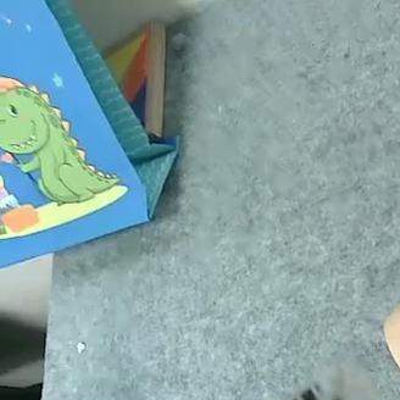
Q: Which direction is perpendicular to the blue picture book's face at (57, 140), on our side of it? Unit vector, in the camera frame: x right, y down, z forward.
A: x=-0.47, y=0.30, z=-0.83
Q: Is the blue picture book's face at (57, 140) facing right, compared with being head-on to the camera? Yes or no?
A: No
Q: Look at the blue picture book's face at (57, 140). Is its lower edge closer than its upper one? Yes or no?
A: No
